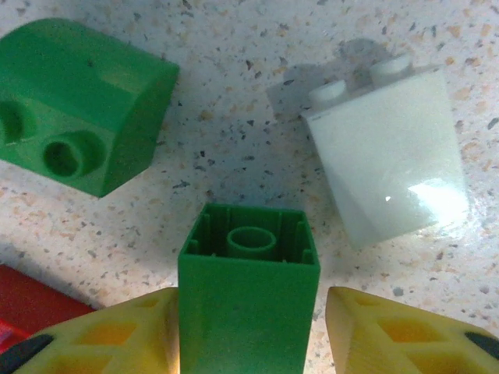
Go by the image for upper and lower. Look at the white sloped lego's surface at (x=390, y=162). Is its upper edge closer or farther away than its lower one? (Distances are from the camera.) Closer.
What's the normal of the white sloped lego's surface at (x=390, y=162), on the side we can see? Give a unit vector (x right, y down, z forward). [-0.08, 0.31, -0.95]
